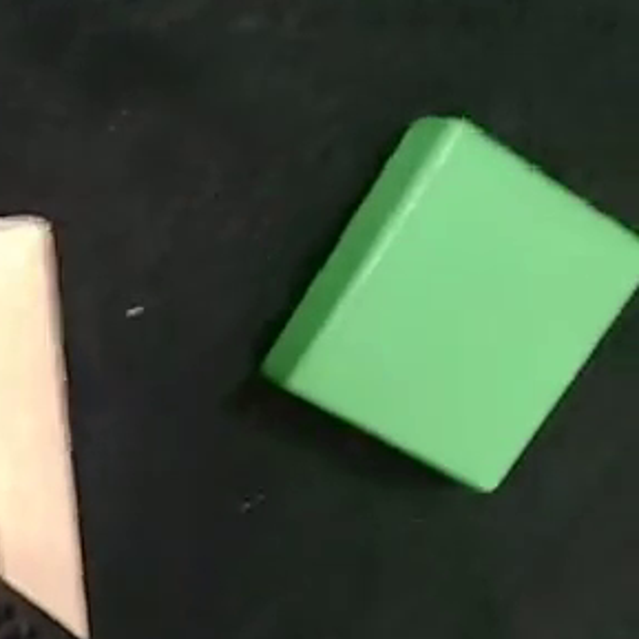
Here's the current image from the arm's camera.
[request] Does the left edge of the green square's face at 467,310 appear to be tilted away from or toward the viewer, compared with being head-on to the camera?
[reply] toward
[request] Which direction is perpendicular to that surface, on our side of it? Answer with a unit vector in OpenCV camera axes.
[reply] x=0.48, y=0.25, z=-0.84
